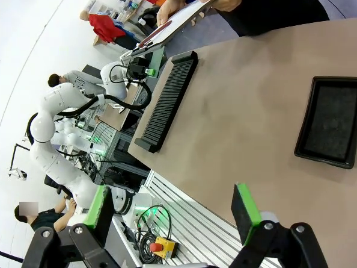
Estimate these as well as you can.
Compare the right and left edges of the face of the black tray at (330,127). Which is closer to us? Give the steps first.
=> Normal (right, down, forward): x=-0.75, y=-0.37, z=-0.54
Result: right
